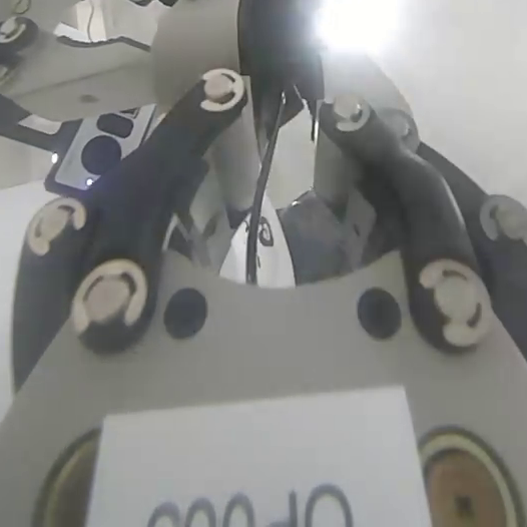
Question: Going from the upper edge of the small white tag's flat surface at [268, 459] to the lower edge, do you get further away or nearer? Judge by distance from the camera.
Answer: Nearer

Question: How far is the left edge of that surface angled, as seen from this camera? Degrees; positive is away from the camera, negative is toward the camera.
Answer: 1

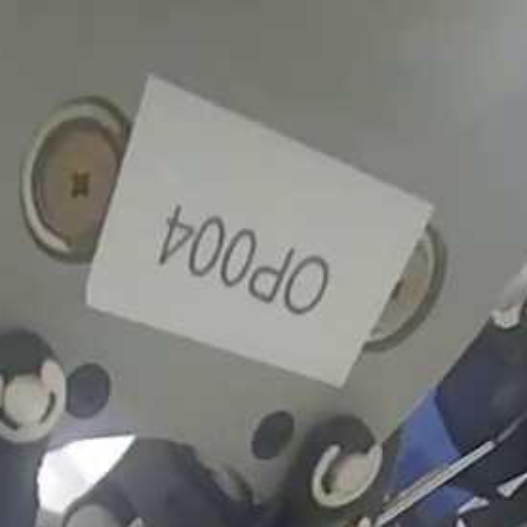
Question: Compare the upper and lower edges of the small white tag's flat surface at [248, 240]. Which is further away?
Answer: Lower

